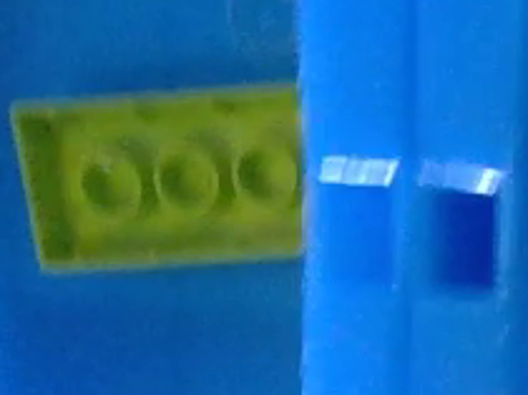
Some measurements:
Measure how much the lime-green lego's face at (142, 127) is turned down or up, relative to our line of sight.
5 degrees up

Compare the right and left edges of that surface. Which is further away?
left

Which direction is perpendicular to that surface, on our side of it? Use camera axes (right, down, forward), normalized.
[-0.46, -0.02, -0.89]

